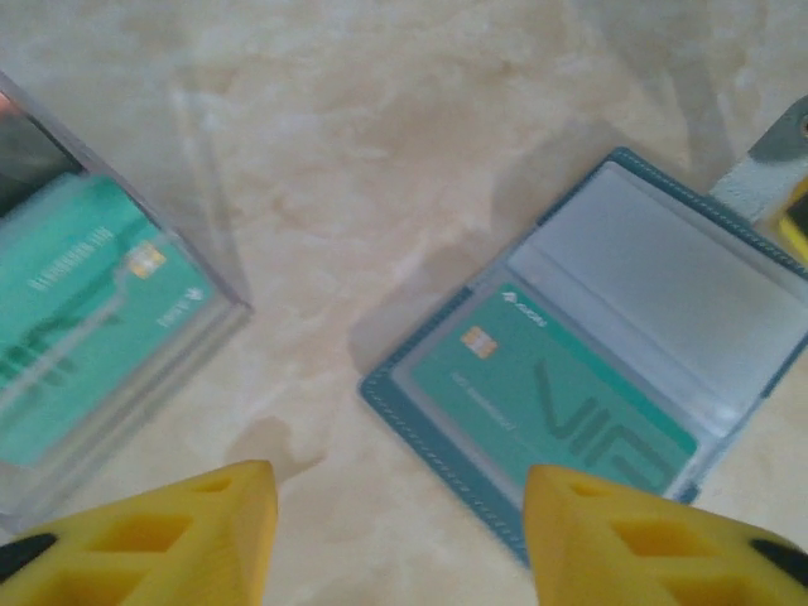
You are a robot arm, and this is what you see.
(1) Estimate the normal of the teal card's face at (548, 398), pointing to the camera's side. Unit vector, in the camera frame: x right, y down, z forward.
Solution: x=-0.02, y=-0.44, z=-0.90
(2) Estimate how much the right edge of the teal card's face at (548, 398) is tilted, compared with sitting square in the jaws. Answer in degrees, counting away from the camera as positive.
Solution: -2
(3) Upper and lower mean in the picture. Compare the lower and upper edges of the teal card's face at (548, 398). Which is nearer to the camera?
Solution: the lower edge
